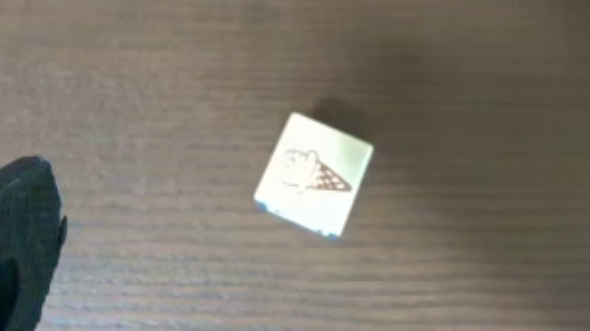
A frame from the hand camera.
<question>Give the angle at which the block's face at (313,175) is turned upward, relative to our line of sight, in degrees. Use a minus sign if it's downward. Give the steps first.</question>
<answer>Normal (right, down, forward): (0.00, -0.14, -0.99)
Result: 7</answer>
